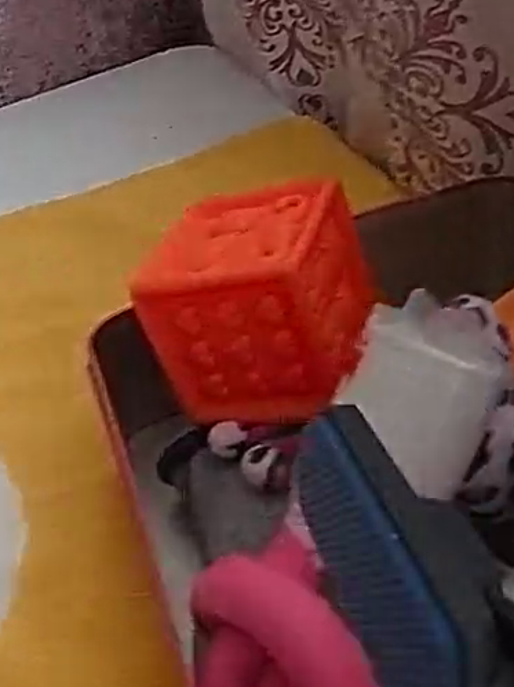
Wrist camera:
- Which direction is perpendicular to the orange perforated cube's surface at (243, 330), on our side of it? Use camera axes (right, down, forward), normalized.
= x=-0.31, y=0.54, z=-0.78
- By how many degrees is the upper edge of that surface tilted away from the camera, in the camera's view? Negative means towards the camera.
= -34
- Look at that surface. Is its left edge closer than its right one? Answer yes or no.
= no
